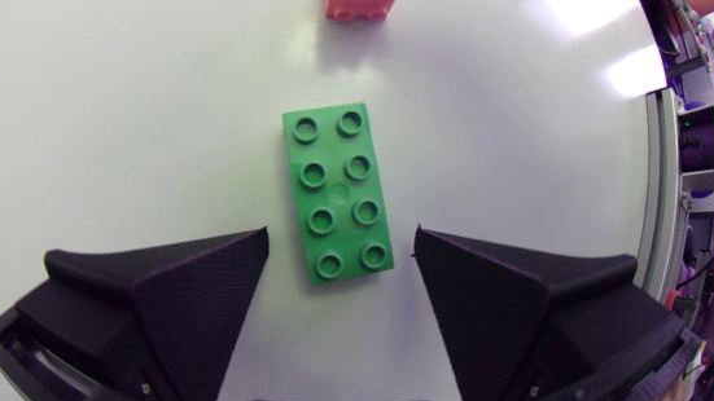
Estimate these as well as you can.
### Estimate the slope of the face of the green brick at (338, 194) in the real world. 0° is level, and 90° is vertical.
0°

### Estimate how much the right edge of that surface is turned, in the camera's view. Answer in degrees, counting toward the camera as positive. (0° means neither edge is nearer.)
-8

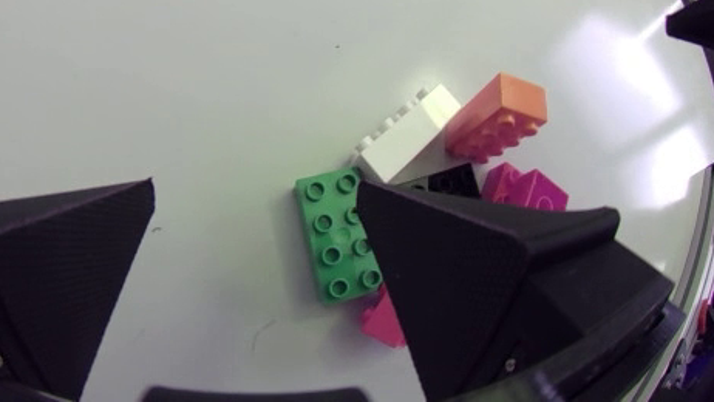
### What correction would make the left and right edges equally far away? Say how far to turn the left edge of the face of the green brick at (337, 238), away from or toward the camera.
Turn it away from the camera by 12°

